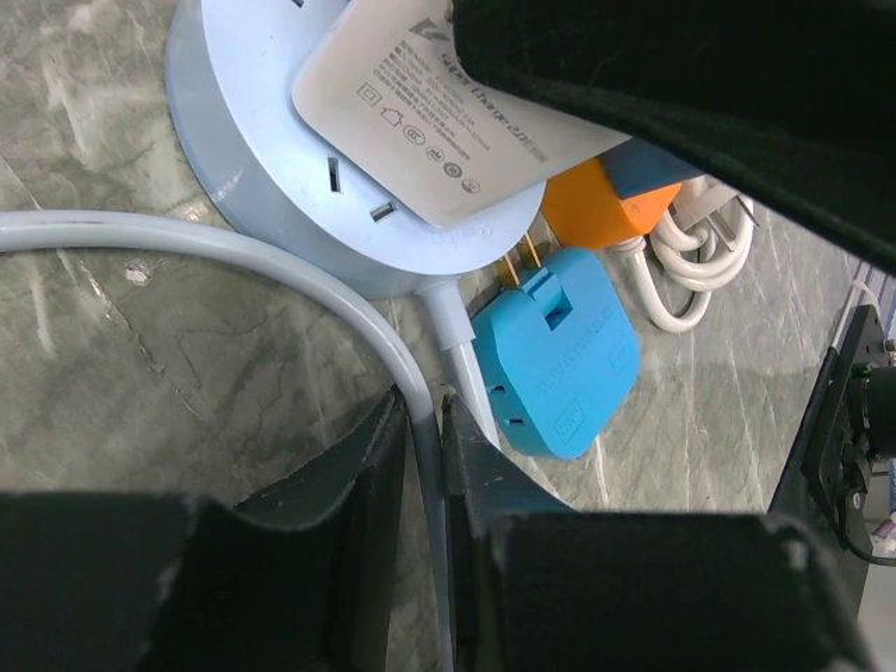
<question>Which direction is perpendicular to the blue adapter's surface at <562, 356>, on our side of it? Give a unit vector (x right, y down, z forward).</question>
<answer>[0.60, -0.12, -0.79]</answer>
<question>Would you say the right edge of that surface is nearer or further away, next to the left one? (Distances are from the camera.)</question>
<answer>further away</answer>
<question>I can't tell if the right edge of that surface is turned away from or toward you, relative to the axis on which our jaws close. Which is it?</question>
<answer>away from me</answer>
